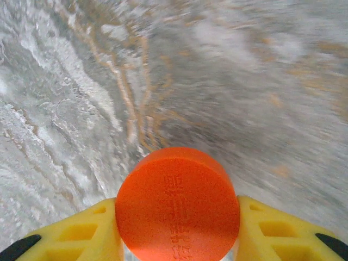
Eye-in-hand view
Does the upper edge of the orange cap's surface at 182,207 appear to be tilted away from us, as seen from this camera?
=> No
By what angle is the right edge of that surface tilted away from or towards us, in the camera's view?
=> 4 degrees towards
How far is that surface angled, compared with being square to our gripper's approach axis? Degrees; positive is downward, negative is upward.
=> -19
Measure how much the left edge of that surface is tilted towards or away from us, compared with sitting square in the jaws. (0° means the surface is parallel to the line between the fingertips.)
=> 5 degrees away
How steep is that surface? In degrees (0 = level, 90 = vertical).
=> 7 degrees
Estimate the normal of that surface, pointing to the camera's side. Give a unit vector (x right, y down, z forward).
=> [-0.10, 0.11, -0.99]
